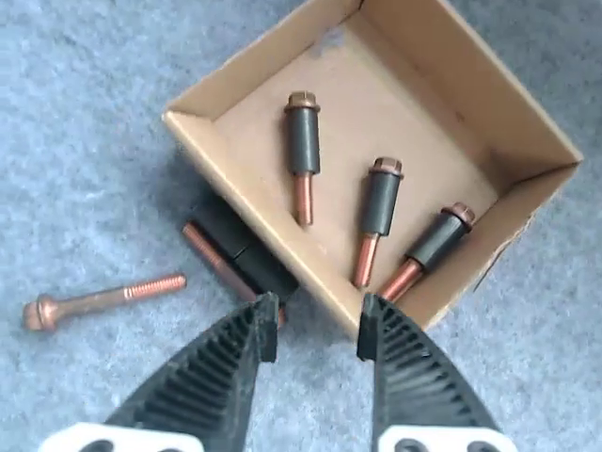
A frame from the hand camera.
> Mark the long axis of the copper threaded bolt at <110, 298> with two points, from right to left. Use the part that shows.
<186, 280> and <22, 319>
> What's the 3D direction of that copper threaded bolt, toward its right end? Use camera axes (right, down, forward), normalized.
x=0.94, y=-0.20, z=0.27
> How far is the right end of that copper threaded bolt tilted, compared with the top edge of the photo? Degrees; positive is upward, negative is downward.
13
